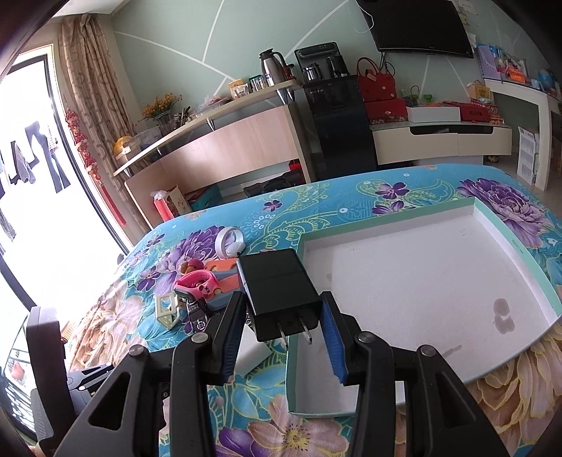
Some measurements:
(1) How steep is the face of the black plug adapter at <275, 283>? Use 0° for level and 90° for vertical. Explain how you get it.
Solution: Normal (right, down, forward): [-0.03, -0.84, -0.55]
Up: [-0.32, -0.79, -0.53]
Result: 17 degrees
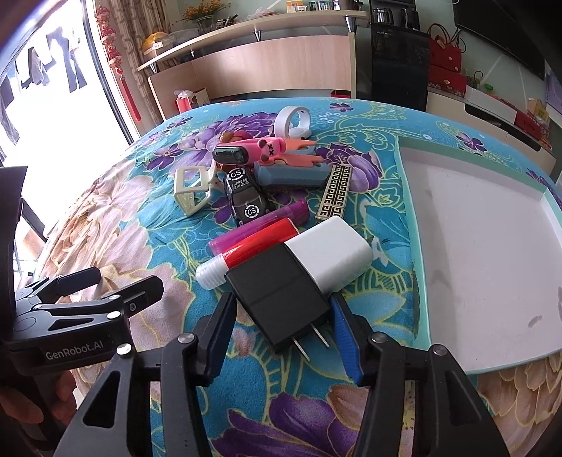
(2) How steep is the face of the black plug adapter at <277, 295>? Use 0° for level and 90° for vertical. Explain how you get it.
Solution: Normal (right, down, forward): [-0.06, -0.60, -0.80]
Up: [-0.13, -0.65, -0.75]
Result: 6 degrees
